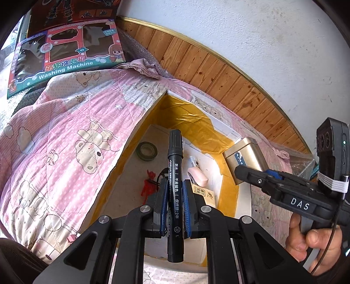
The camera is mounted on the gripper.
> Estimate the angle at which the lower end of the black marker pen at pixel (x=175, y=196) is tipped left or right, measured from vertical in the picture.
1° right
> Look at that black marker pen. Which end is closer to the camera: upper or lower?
the lower end
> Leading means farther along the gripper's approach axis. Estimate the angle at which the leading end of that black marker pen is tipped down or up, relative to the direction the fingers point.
43° up
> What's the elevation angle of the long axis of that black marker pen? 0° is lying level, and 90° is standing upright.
5°
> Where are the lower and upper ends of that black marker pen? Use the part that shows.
(x=176, y=262) and (x=174, y=129)
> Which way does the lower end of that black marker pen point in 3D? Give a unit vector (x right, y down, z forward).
(0.01, 0.83, -0.56)
